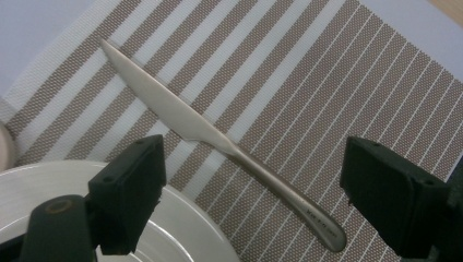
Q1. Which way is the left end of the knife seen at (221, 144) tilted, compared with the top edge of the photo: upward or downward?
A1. up

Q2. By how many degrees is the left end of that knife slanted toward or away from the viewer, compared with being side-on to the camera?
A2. 0 degrees

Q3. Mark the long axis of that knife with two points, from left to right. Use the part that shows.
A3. (93, 49) and (350, 239)

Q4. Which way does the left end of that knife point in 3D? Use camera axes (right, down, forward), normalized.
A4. [-0.80, -0.59, 0.00]

